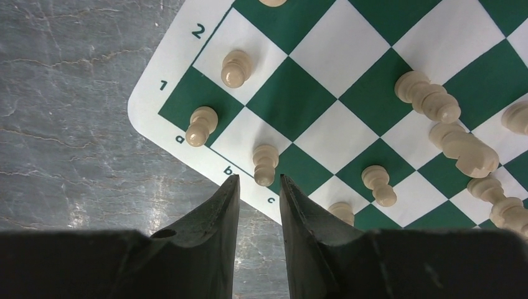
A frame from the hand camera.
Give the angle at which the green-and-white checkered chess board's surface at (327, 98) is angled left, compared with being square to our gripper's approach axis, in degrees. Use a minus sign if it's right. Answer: 3
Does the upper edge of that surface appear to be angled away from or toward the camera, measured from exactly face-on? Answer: Toward the camera.
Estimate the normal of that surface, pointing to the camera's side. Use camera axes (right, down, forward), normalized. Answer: (-0.04, 0.51, -0.86)
